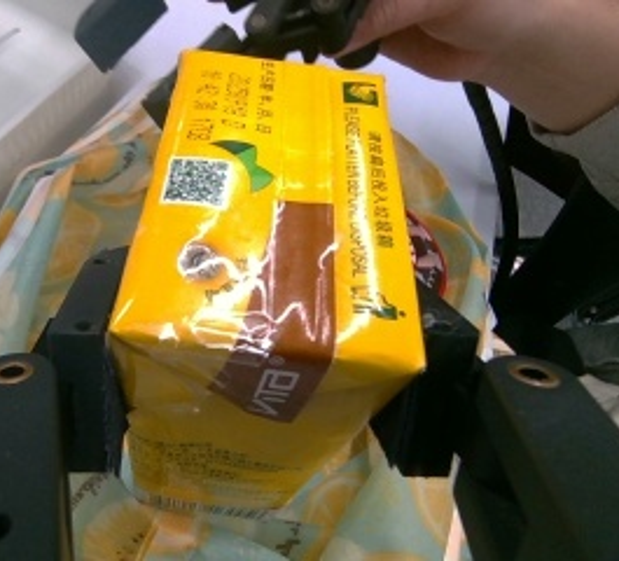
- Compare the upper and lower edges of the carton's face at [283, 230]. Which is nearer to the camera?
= lower
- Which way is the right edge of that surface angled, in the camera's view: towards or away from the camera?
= away
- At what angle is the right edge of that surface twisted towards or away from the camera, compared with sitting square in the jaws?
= 3° away
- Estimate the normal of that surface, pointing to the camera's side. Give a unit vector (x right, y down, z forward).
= x=0.25, y=-0.51, z=-0.82
